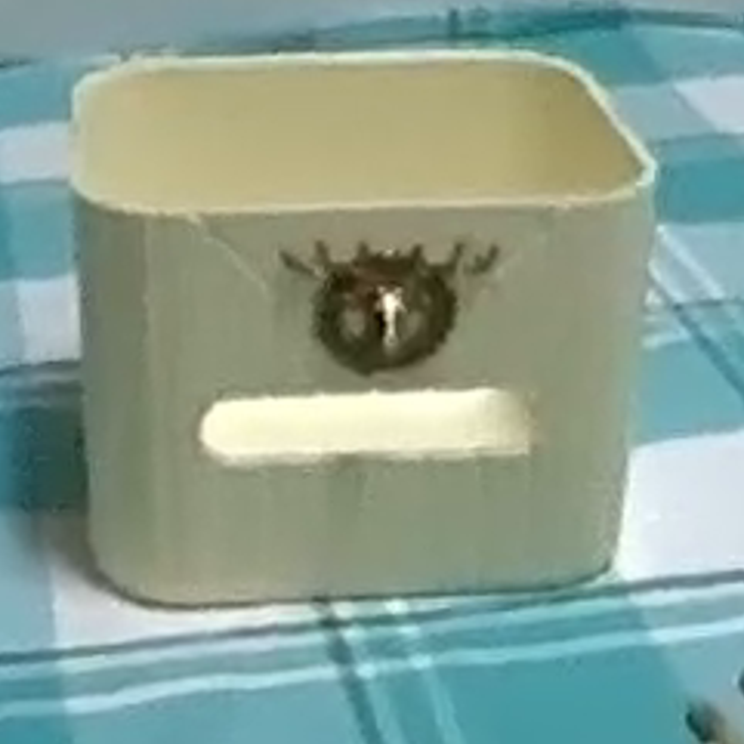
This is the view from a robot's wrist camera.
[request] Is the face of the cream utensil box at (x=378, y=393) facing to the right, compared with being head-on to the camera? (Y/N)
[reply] Y
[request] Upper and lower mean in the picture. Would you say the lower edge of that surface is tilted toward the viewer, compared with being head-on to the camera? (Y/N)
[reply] N
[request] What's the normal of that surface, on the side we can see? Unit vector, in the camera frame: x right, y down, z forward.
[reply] [0.13, 0.46, -0.88]
